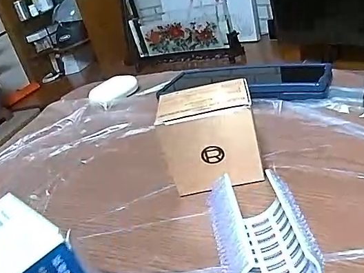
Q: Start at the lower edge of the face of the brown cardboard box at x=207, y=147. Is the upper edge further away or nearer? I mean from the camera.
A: Nearer.
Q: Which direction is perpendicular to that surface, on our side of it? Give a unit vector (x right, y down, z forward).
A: [-0.07, 0.46, -0.88]
